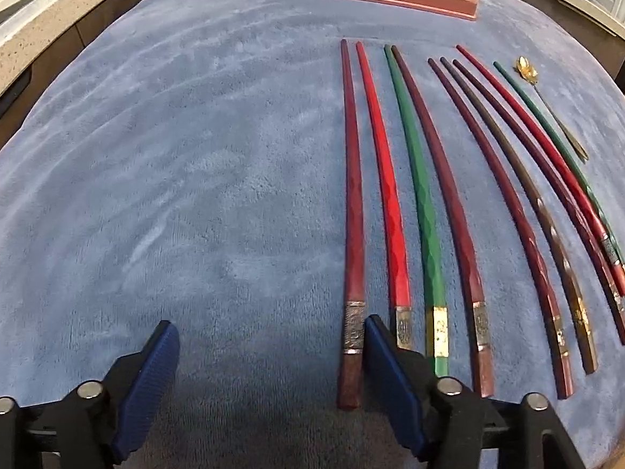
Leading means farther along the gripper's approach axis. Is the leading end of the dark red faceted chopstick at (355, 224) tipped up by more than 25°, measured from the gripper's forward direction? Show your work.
Ends: upper (343, 39); lower (347, 409)
Axis, lower to upper (right, down, forward): x=0.06, y=-0.87, z=0.49
Fingers: x=-0.14, y=-0.26, z=0.95
Result: yes
